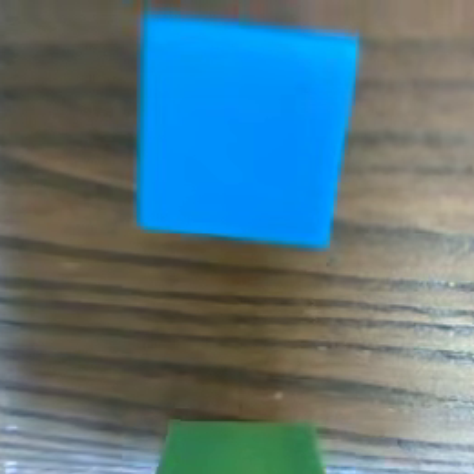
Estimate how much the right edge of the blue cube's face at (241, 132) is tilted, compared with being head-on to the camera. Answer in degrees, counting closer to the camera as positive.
4

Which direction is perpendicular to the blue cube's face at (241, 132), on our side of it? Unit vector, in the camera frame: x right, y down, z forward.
[-0.08, 0.16, -0.98]

